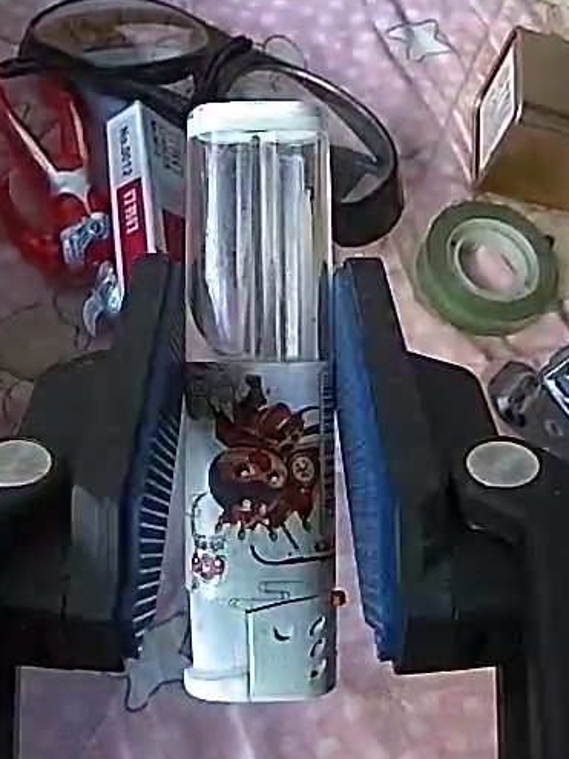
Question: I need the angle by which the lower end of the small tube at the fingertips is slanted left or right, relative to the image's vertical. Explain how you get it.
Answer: Ends: lower (251, 701); upper (257, 102)
Result: 1 degree left

